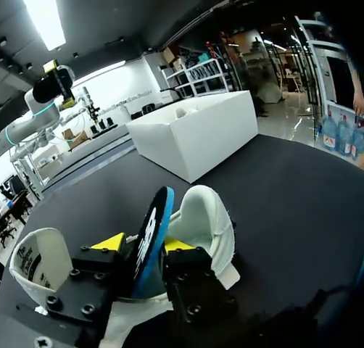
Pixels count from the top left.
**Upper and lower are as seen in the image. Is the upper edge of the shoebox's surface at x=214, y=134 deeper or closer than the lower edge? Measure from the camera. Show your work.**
Normal (right, down, forward): (0.55, 0.34, -0.76)
Result: closer

